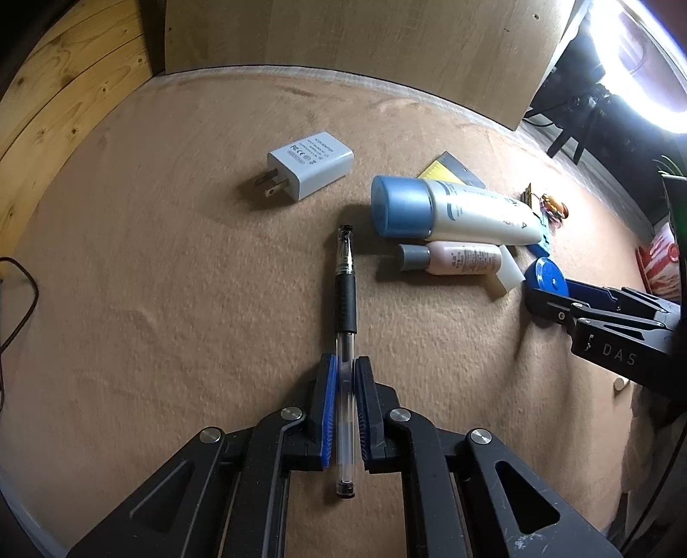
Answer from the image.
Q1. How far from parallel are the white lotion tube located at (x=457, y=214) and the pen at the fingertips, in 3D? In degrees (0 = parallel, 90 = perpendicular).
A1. 85 degrees

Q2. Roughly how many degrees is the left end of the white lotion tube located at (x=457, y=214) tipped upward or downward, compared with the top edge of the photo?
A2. upward by 7 degrees

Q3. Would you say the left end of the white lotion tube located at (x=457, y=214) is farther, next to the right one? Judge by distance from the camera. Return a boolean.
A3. false

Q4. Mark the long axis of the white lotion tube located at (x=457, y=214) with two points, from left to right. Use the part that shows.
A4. (x=370, y=207) and (x=542, y=228)

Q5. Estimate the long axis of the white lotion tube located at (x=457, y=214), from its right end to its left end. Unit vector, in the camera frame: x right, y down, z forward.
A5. x=-0.98, y=0.03, z=-0.18

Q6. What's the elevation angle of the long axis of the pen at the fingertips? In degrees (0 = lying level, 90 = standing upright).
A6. 1 degree

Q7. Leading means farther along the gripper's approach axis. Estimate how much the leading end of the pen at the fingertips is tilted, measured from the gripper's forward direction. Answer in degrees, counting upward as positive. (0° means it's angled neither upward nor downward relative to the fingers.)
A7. 54

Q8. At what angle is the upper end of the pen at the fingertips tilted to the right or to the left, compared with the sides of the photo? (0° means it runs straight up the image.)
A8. 0 degrees

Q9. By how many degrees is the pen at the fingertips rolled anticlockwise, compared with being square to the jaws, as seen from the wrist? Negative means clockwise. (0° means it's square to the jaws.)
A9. 0

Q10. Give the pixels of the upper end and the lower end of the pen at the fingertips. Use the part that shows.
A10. (x=345, y=225) and (x=346, y=498)

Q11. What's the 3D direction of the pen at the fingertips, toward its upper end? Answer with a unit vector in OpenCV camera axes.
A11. x=0.00, y=-0.92, z=0.40

